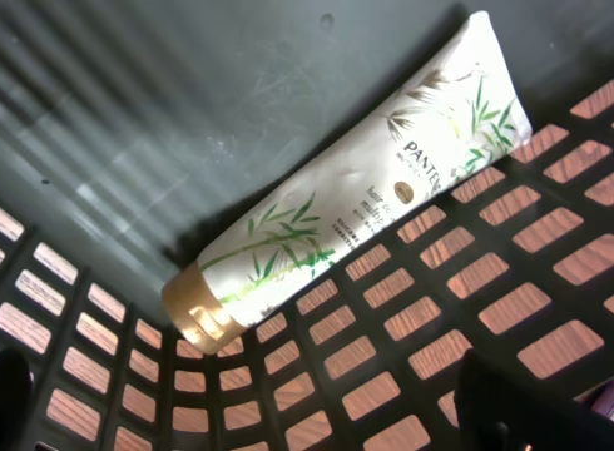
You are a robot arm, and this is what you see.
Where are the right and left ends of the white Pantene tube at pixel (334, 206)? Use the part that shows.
(529, 61) and (175, 323)
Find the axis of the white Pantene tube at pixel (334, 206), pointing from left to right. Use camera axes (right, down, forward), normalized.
x=0.80, y=-0.60, z=0.04
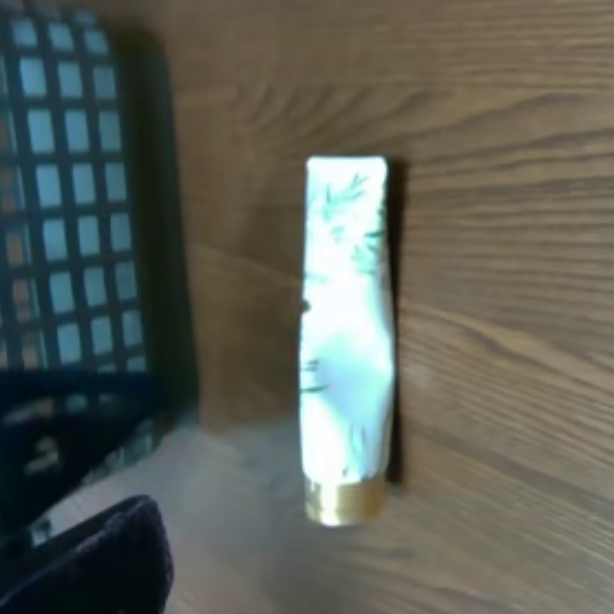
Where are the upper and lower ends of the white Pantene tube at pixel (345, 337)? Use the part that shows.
(346, 156) and (344, 524)
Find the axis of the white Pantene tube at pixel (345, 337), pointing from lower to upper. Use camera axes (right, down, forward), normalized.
x=-0.01, y=-0.98, z=-0.17
